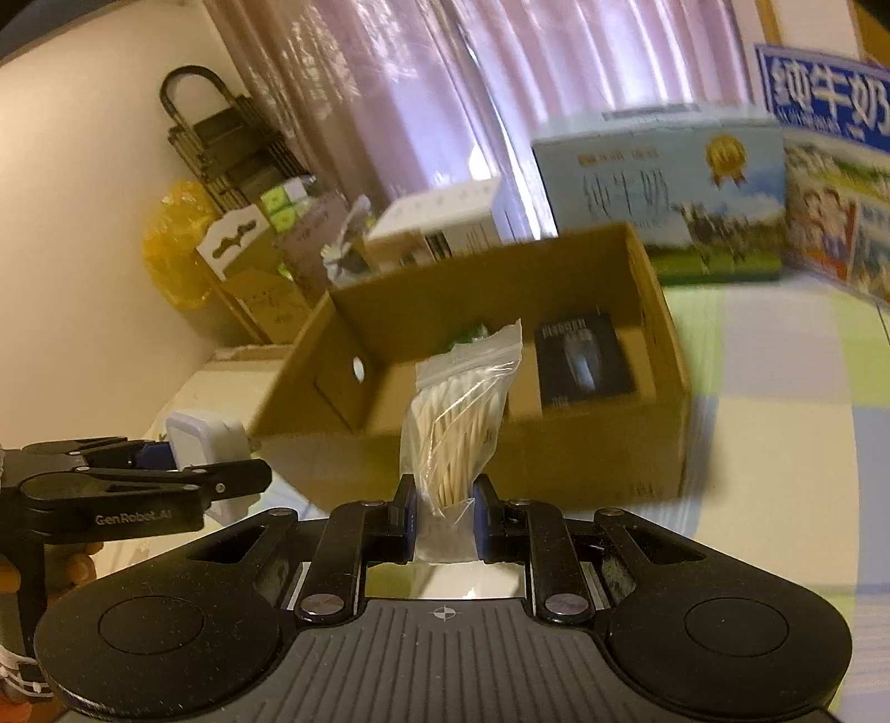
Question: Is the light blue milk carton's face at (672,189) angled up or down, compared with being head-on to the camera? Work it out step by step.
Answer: Normal (right, down, forward): (-0.29, 0.71, -0.64)
Result: down

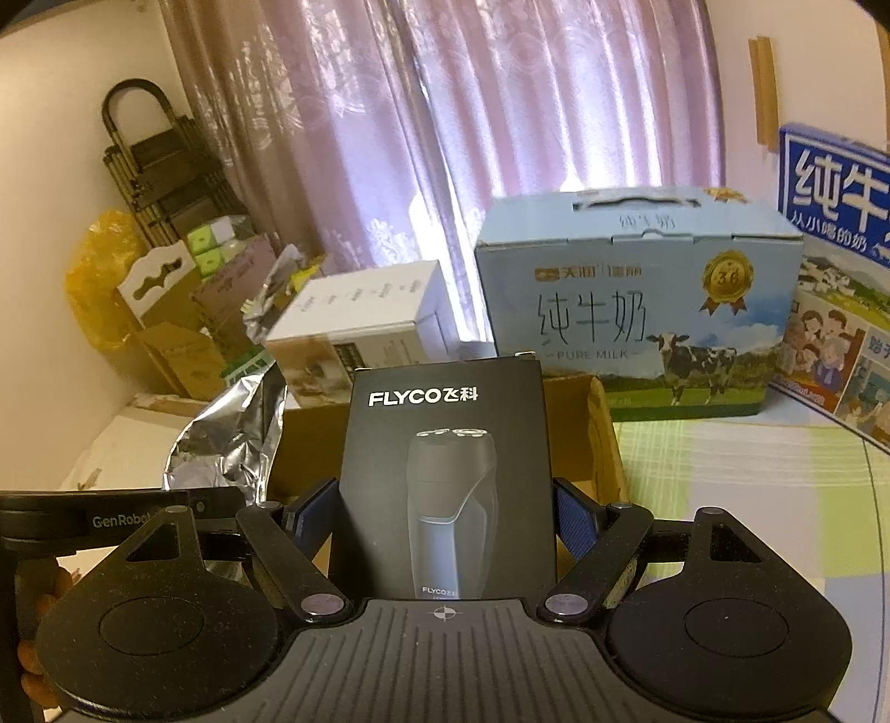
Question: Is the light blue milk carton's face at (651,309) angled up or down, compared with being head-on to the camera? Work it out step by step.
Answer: Normal (right, down, forward): (-0.21, 0.65, -0.73)
Result: down

